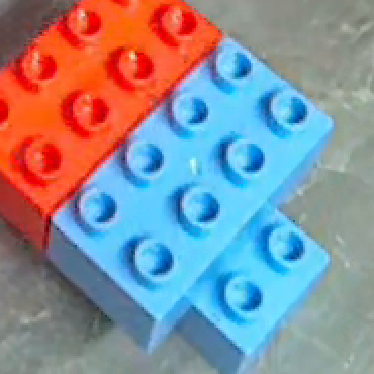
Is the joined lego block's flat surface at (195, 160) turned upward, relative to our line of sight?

yes

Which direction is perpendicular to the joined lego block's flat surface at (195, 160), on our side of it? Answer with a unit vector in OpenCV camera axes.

[0.13, -0.45, -0.88]

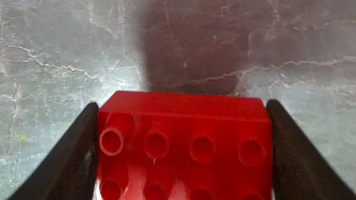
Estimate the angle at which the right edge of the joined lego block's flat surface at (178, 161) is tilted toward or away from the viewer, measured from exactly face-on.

toward by 7 deg

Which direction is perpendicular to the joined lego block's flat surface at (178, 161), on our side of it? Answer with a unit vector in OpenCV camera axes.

[-0.12, 0.29, -0.95]

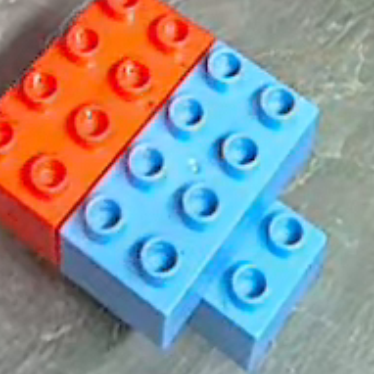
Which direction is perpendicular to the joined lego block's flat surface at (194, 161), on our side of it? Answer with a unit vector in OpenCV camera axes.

[0.03, -0.48, -0.88]

